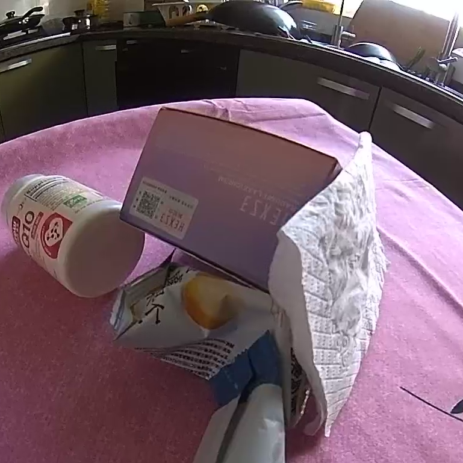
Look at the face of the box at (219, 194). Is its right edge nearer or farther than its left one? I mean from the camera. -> nearer
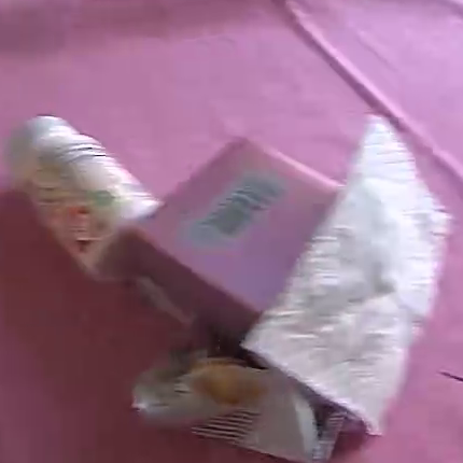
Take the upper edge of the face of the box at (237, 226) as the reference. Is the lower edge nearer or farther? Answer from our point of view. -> nearer
